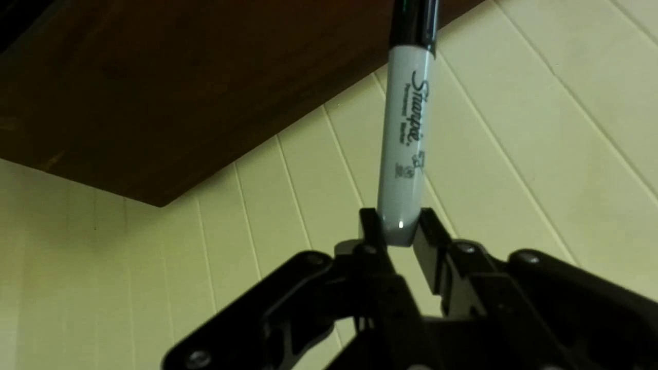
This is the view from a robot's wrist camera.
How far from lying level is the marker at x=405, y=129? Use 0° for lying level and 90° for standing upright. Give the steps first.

Ends: upper x=415, y=0; lower x=396, y=245
Axis, lower to upper (right, down, forward): (0.05, -0.99, -0.10)
Up: (0.30, 0.83, -0.48)
Result: 49°

